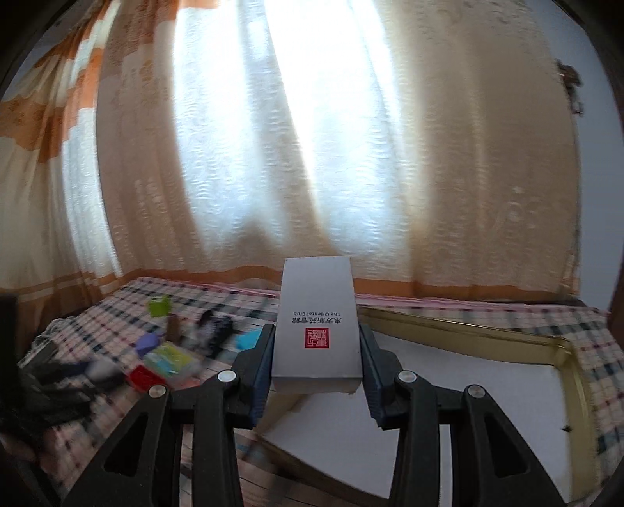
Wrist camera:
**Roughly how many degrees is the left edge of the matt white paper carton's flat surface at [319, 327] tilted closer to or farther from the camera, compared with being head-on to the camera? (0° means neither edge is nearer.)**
0 deg

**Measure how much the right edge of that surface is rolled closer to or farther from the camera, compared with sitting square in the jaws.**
closer to the camera by 2 deg

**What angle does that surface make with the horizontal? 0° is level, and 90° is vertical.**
24 deg

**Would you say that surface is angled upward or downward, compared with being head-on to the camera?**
upward

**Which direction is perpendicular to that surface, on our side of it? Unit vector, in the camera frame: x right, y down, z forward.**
x=-0.03, y=-0.74, z=-0.67

